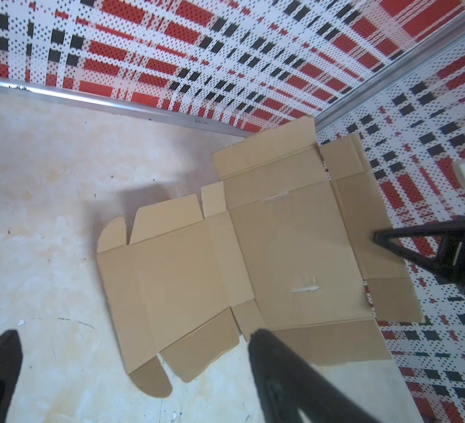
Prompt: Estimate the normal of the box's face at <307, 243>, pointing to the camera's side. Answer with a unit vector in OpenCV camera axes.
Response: x=0.00, y=0.00, z=-1.00

